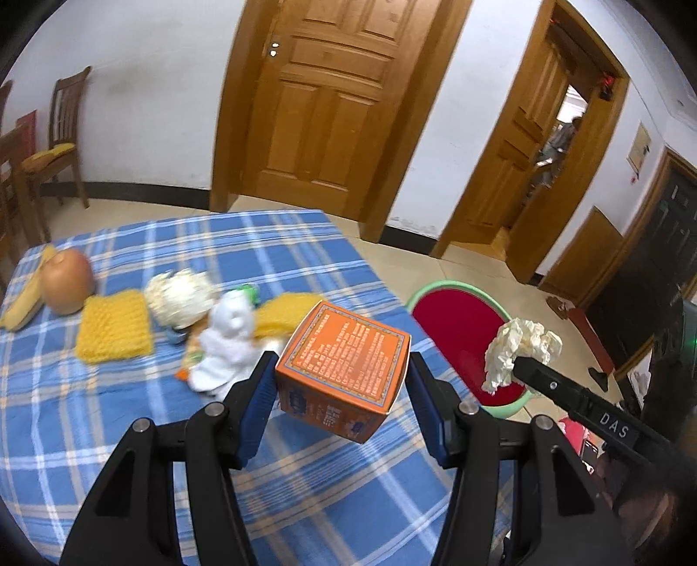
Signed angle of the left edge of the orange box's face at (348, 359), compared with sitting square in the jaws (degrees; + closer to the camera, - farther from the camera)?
6

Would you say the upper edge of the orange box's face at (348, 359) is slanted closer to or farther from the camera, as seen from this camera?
Farther

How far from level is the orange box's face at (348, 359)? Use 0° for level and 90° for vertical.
10 degrees

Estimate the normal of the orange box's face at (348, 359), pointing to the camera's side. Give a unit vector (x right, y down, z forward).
x=0.13, y=-0.72, z=-0.68

